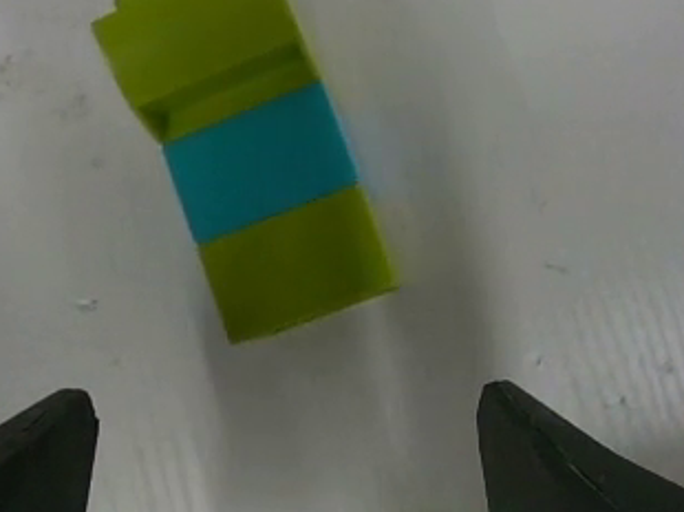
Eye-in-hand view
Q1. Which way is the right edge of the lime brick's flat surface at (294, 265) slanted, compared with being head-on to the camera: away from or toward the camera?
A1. toward the camera

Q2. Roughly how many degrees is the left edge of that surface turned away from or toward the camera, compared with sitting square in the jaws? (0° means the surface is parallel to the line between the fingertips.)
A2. away from the camera by 9°

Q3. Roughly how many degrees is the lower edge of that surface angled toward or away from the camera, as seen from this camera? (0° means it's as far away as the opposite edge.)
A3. toward the camera by 1°

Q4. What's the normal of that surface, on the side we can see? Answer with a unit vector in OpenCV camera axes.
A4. x=-0.13, y=-0.02, z=-0.99

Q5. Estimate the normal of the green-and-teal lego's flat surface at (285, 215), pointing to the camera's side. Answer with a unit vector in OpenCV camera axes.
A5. x=-0.12, y=0.00, z=-0.99

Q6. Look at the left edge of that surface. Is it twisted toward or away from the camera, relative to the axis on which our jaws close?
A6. away from the camera

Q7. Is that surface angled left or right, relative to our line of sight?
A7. left

